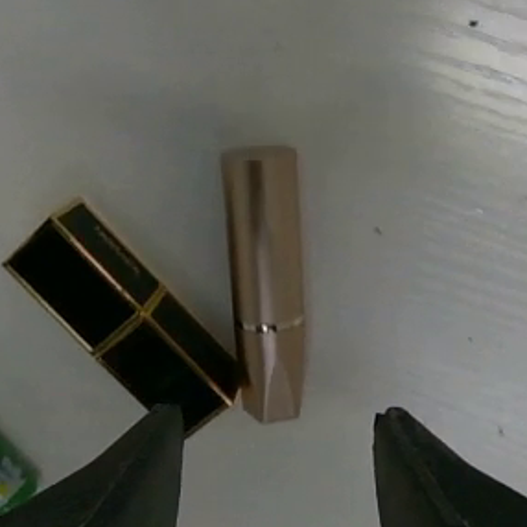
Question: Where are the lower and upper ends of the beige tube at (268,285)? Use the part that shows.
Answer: (275,421) and (260,147)

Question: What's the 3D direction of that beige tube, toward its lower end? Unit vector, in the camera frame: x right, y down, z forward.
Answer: x=0.05, y=0.95, z=0.31

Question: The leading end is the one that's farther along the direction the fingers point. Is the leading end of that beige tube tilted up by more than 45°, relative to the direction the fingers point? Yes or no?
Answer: Yes.

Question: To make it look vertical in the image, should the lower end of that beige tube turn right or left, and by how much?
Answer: Turn it left by 3°.

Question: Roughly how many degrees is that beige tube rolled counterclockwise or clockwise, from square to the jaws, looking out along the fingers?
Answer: Counterclockwise by 3°.

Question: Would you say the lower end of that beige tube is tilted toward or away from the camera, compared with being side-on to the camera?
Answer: Away from the camera.

